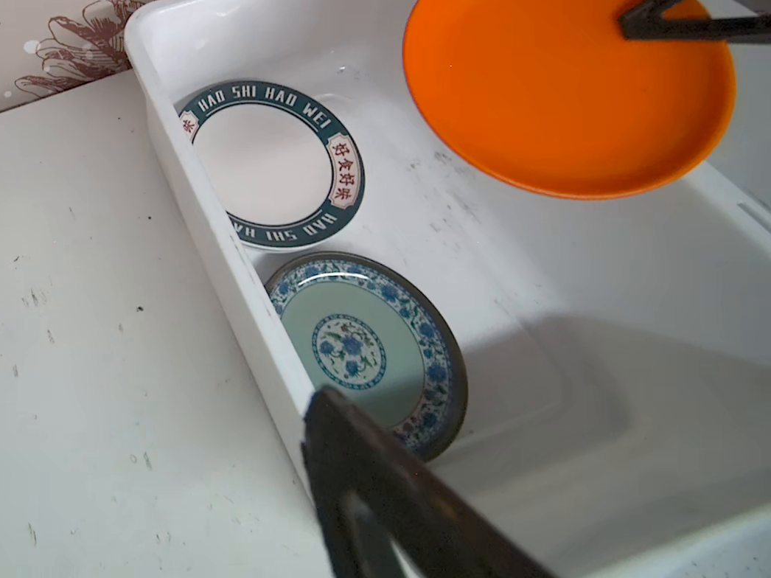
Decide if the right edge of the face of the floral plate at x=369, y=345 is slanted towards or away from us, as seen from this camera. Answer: away
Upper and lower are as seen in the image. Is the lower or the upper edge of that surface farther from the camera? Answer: upper
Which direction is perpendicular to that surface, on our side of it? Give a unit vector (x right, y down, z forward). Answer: (0.36, -0.33, -0.88)
